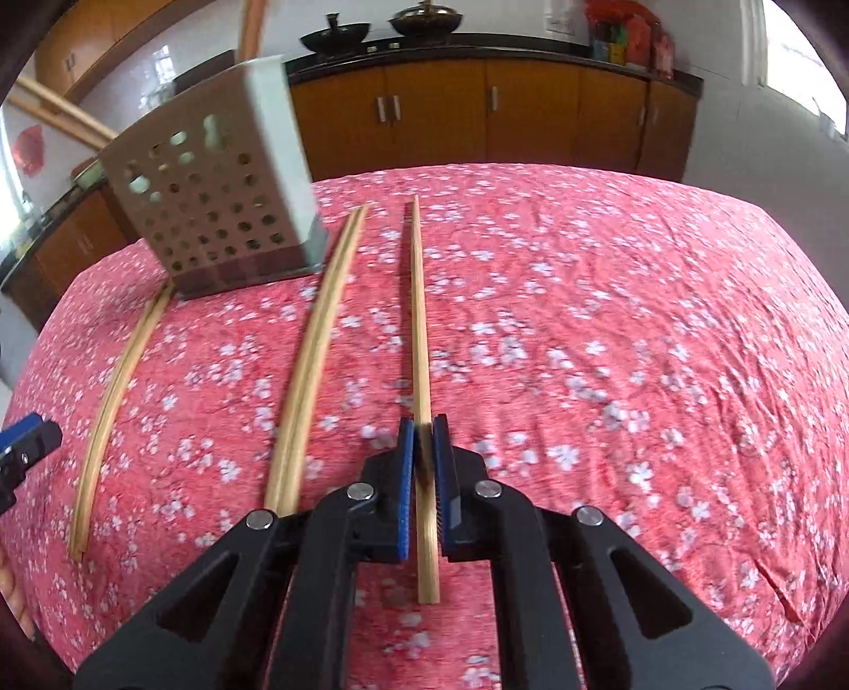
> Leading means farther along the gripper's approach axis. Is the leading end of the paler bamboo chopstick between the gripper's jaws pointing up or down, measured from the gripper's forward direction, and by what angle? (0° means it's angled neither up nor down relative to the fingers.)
Up by 36°
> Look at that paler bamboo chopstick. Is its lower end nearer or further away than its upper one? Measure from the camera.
Nearer
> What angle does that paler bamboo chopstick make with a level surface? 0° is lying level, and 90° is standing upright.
0°
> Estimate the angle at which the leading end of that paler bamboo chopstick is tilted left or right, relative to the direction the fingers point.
Left by 3°
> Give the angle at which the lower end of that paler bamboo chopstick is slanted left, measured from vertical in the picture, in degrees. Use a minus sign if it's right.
-2
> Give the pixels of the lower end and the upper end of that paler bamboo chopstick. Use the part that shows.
(430, 603) and (414, 196)
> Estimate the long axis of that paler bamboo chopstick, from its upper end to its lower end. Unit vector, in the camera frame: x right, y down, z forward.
x=0.04, y=0.78, z=-0.63
